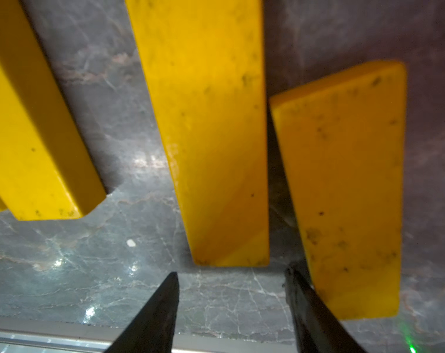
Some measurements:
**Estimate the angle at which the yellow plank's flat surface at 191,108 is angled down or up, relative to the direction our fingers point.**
0°

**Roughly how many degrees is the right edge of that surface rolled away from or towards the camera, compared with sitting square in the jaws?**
1° towards

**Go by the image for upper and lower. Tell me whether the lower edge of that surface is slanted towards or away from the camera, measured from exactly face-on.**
Away

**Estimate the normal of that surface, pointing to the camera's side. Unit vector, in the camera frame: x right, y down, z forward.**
[-0.06, 0.47, -0.88]

